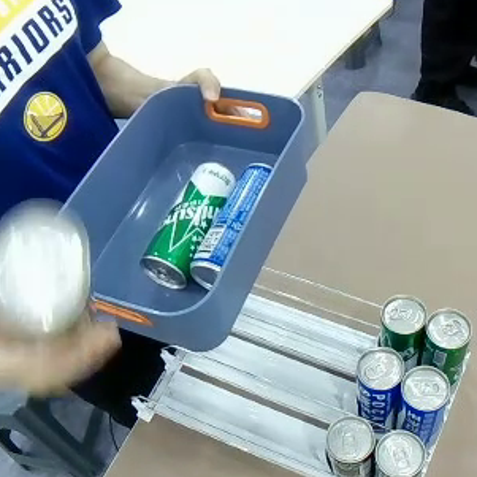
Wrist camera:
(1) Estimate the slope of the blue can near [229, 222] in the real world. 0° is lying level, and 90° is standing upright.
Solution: 0°
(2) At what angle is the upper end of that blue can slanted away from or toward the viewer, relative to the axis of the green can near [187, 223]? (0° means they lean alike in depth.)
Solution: away from the viewer by 5°
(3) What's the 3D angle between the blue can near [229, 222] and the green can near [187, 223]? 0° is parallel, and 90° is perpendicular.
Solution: 5°
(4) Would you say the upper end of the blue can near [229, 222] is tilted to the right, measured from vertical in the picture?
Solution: yes
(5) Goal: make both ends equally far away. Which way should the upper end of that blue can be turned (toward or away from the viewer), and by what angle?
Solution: turn it toward the viewer by 34°
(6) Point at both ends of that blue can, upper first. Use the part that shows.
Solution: [263, 162] and [197, 283]
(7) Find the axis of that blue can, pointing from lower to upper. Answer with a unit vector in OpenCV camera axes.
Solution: (0.39, -0.75, 0.53)
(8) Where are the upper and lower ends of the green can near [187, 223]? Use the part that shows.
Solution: [221, 165] and [155, 282]
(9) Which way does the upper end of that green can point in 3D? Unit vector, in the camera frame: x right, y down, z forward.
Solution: (0.41, -0.79, 0.46)
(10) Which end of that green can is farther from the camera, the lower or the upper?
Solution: the upper end
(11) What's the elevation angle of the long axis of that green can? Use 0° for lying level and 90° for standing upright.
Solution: 4°
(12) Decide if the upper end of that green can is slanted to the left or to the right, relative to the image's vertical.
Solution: to the right
